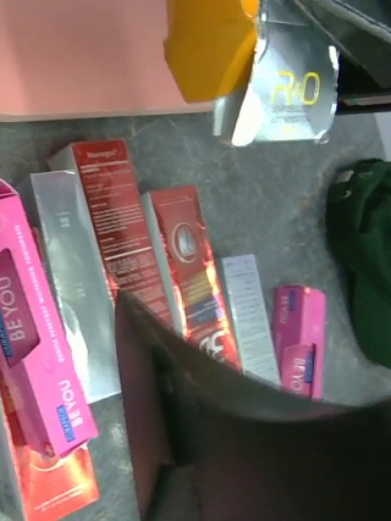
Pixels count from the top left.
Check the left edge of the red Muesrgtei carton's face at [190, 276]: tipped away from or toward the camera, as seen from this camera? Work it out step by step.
Normal (right, down, forward): (0.72, -0.12, -0.68)
Result: Toward
